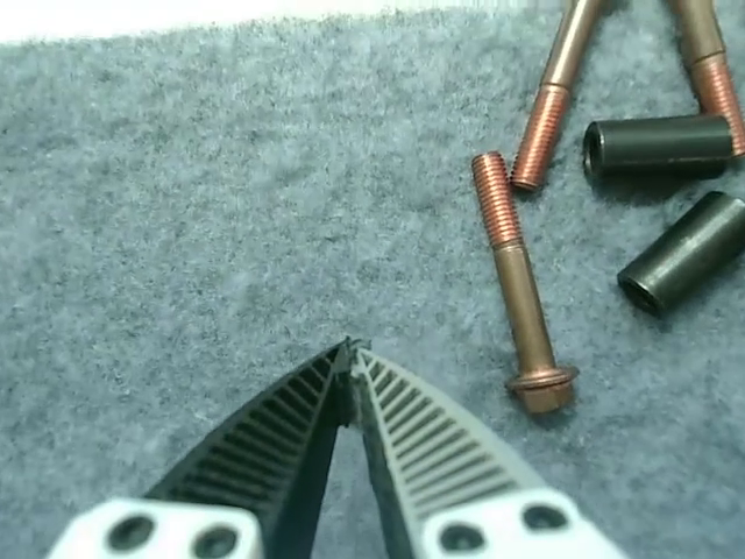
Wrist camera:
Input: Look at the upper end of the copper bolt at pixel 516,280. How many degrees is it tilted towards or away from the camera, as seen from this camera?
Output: 5 degrees away from the camera
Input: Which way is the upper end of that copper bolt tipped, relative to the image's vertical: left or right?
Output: left
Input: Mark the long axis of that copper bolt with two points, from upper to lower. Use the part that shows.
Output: 485,153 and 548,411
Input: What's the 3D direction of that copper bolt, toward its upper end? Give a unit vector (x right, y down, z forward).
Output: x=-0.19, y=-0.97, z=0.15
